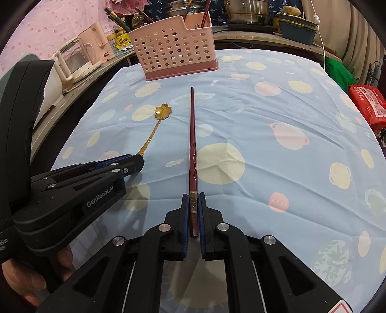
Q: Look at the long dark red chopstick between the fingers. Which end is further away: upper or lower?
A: Upper.
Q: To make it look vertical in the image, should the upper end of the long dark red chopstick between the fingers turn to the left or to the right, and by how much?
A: Turn it 1° right.
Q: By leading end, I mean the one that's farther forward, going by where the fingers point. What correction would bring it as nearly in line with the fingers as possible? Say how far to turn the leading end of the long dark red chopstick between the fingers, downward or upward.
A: Turn it 38° down.
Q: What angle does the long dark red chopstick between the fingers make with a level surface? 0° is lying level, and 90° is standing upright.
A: 2°.
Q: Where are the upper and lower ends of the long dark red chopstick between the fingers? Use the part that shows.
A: [192, 87] and [193, 238]
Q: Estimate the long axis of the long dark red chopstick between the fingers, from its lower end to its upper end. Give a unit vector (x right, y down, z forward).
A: [-0.01, -0.78, 0.63]
